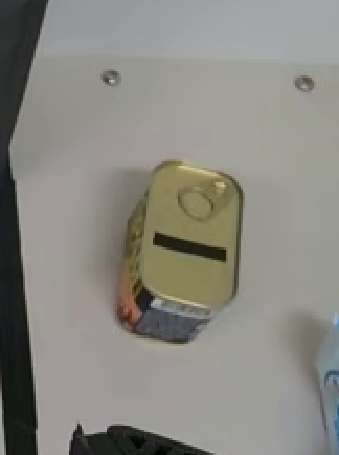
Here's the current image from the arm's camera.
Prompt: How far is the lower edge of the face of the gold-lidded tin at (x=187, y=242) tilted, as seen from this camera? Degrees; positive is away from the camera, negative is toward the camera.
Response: -37

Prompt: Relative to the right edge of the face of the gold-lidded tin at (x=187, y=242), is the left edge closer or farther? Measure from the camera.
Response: Closer.

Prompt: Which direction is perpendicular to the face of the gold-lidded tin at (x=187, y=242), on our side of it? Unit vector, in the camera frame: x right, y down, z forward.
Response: (0.34, -0.58, -0.74)

